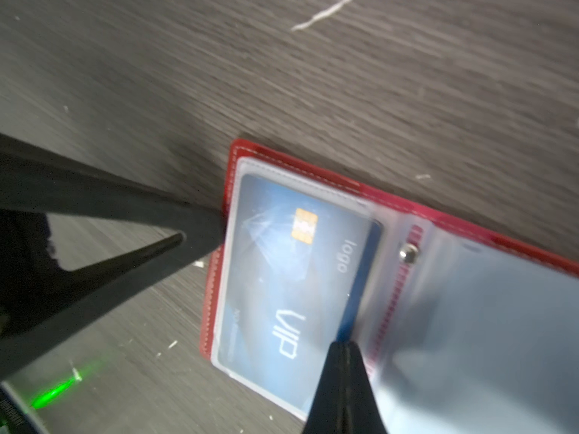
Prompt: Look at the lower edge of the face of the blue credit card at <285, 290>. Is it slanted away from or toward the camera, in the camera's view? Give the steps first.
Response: Normal (right, down, forward): x=-0.52, y=0.19, z=-0.83
Result: Away from the camera.

